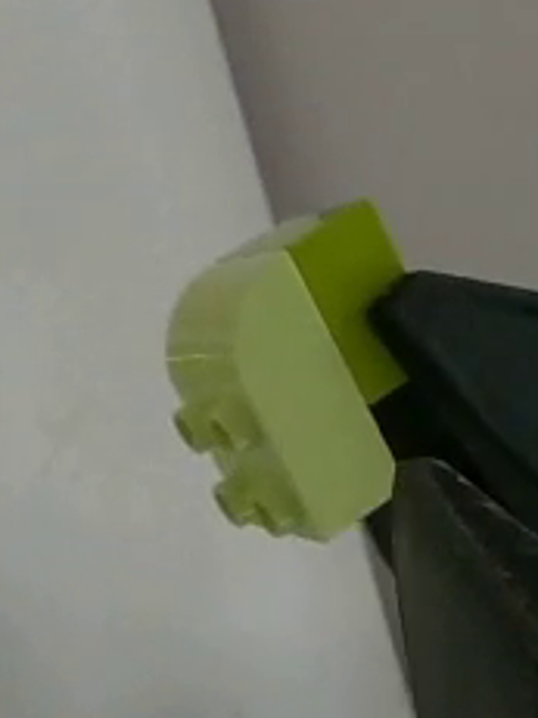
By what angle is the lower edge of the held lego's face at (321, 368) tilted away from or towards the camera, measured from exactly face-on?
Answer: 0°
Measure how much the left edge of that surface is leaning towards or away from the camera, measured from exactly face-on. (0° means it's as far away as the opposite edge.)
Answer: towards by 31°
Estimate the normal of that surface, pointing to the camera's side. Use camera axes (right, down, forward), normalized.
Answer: x=0.48, y=0.00, z=-0.88
